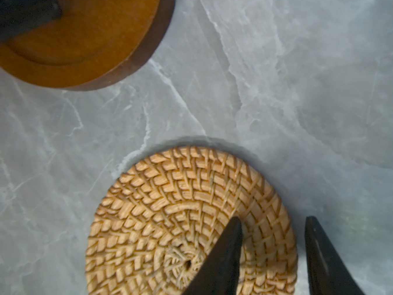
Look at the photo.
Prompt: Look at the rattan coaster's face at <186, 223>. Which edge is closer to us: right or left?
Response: Right.

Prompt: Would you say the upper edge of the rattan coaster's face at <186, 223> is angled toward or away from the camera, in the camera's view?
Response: Toward.

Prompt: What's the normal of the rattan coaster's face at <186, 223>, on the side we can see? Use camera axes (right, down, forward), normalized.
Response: x=-0.41, y=0.10, z=-0.91

